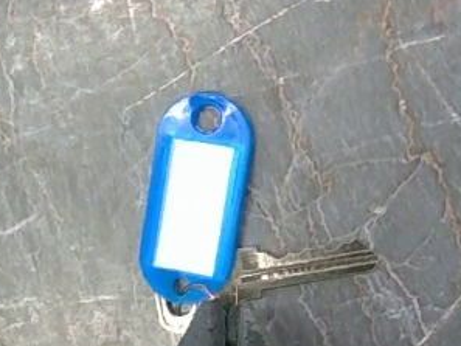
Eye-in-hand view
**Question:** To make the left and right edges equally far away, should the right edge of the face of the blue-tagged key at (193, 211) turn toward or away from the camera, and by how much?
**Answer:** turn it 10° away from the camera

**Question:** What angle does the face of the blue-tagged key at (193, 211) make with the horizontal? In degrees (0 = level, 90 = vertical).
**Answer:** 2°

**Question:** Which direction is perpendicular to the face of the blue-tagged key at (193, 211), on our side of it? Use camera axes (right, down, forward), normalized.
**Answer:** (-0.12, -0.03, -0.99)

